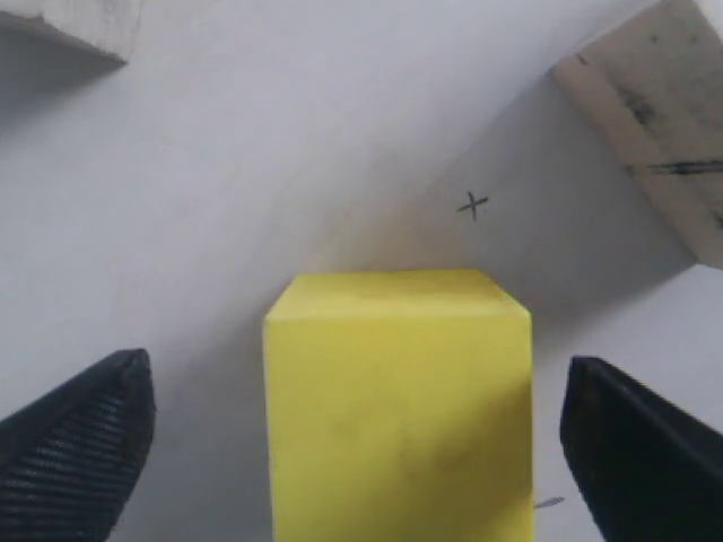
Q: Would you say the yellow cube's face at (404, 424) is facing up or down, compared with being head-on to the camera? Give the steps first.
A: Normal (right, down, forward): [-0.01, 0.13, -0.99]
Result: down
